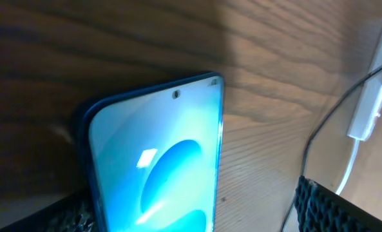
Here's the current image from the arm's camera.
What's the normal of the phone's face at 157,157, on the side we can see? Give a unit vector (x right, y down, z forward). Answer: x=0.68, y=0.24, z=-0.70
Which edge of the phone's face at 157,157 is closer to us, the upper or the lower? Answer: the upper edge
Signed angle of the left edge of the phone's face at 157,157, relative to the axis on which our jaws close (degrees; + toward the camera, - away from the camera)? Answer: 47
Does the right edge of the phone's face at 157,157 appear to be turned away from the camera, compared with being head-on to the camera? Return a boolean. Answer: true
